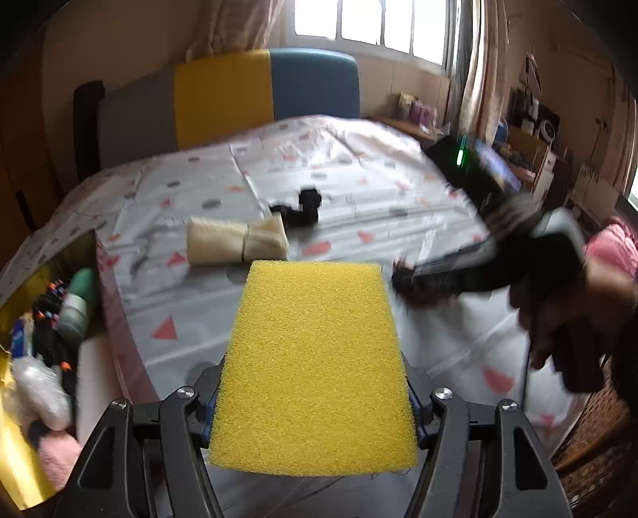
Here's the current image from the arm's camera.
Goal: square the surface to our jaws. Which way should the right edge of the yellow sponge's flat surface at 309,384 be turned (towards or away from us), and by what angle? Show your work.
Normal (right, down, forward): x=0.01, y=-0.81, z=-0.59
Line between the fingertips: x=1.00, y=0.01, z=0.03
Result: Turn it away from us by 1°.

